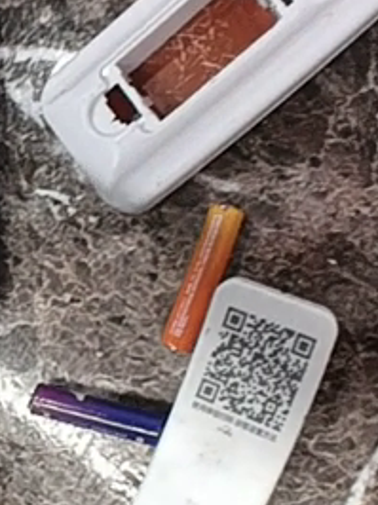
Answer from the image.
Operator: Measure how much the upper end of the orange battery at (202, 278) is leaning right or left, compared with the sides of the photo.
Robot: 22° right.
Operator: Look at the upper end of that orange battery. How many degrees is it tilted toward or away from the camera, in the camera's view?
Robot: 3° toward the camera.
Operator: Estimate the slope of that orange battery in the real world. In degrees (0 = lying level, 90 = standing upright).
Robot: 1°.
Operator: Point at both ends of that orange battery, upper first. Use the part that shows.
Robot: (230, 205) and (172, 350)
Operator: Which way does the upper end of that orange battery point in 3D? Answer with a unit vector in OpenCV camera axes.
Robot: x=0.37, y=-0.93, z=-0.02
